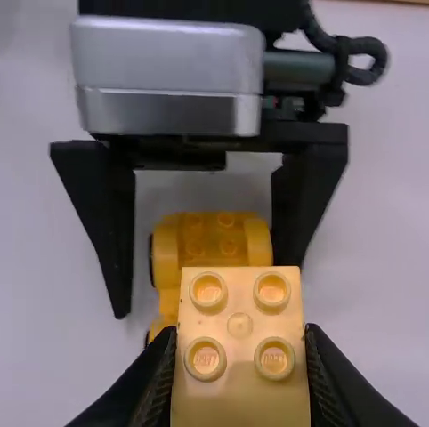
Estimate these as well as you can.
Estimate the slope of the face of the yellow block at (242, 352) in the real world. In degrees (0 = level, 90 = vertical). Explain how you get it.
Normal (right, down, forward): (-0.11, -0.45, -0.89)
Up: (0.01, -0.55, -0.83)
Result: 9 degrees.
